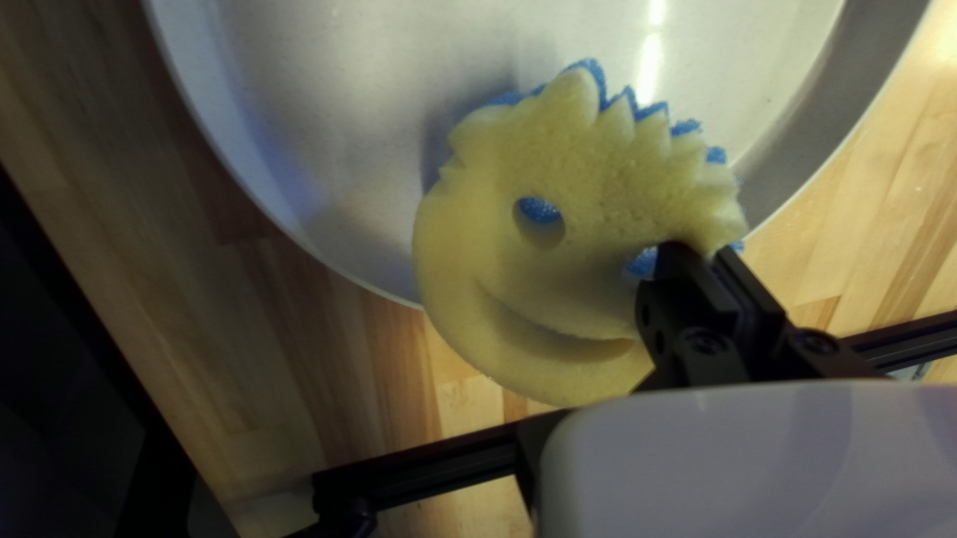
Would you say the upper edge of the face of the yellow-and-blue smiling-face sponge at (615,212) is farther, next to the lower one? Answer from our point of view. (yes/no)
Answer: no
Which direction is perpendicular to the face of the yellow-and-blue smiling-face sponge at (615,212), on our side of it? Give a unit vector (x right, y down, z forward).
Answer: [-0.25, 0.47, -0.85]
